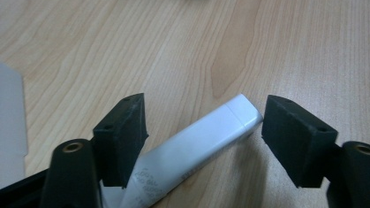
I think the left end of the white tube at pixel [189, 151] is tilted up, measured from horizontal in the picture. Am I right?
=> no
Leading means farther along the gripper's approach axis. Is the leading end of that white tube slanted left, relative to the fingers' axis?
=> no
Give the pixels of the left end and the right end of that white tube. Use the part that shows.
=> [118, 203] and [252, 105]
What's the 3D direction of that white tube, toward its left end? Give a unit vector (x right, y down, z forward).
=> x=-0.82, y=0.54, z=-0.20
